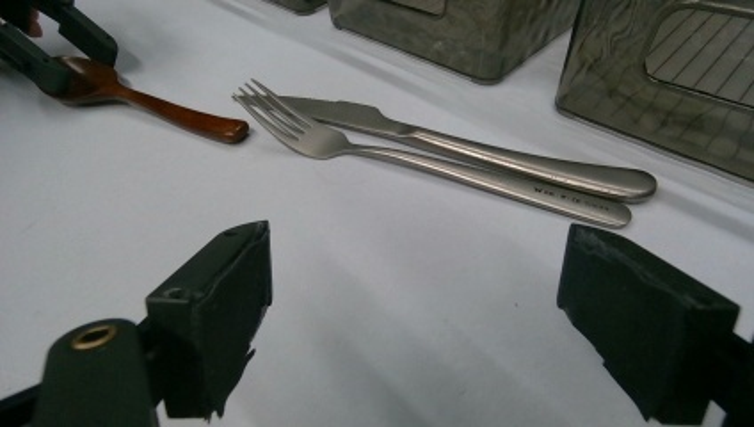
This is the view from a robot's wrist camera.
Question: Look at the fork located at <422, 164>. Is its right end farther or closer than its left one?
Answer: Closer

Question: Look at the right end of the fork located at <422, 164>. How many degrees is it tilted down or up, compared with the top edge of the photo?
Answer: Down by 14°

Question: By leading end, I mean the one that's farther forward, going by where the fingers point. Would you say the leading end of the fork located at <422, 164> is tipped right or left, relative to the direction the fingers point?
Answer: Left

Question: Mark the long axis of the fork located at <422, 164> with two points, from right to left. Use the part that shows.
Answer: <631, 217> and <229, 115>

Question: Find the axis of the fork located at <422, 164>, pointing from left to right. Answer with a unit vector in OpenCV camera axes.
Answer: [0.89, 0.28, -0.37]

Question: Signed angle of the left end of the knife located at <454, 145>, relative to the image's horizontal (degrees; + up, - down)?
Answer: 15

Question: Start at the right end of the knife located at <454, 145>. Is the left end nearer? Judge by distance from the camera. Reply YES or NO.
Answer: NO

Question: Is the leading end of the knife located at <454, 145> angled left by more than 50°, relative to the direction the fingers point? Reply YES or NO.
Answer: YES

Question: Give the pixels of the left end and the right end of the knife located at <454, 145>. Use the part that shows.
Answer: <279, 98> and <652, 199>

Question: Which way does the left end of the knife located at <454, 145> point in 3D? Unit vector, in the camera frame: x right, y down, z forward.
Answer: [-0.86, -0.32, 0.41]

